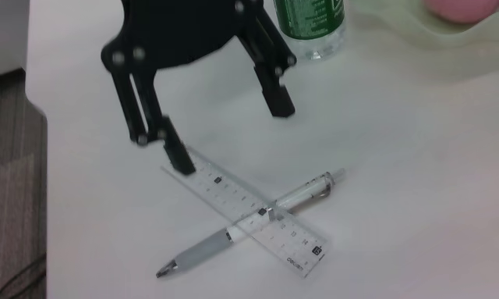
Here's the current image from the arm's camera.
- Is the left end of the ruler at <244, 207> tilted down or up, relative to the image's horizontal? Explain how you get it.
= Ends: left <172, 153>; right <319, 263>
Result: Up
